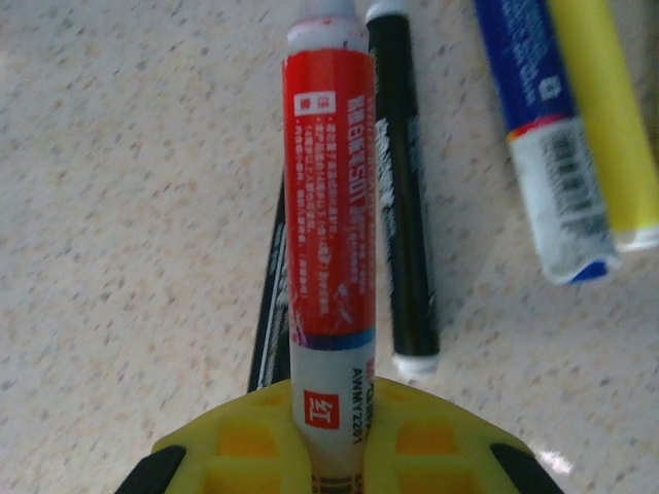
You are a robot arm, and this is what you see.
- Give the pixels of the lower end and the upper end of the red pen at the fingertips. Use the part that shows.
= (x=332, y=493) and (x=326, y=0)
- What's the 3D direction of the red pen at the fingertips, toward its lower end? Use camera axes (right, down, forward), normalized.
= (0.01, 0.99, 0.11)
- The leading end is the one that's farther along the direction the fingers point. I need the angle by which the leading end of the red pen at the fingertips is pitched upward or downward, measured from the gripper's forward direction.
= upward by 71 degrees
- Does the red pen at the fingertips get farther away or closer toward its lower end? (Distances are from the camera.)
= farther away
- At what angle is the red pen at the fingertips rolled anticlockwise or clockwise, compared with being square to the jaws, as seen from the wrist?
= 0 degrees
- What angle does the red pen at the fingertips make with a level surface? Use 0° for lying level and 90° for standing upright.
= 4 degrees
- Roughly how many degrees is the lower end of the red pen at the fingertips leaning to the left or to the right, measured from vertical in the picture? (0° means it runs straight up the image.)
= to the right by 1 degree
